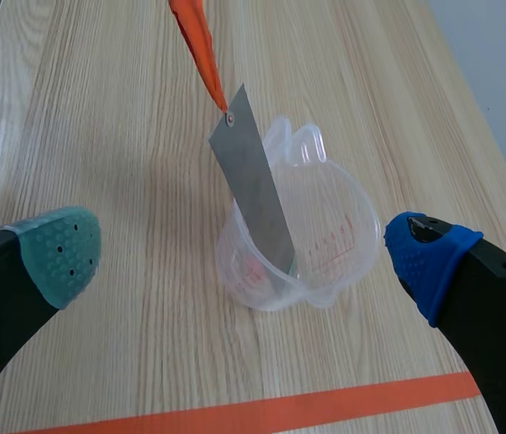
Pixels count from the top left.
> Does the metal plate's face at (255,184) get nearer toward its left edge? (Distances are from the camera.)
Yes
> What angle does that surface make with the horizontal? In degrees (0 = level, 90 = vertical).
54 degrees
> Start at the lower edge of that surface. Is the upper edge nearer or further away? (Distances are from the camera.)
Nearer
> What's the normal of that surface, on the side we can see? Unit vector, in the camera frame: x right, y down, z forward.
[0.91, 0.11, -0.41]
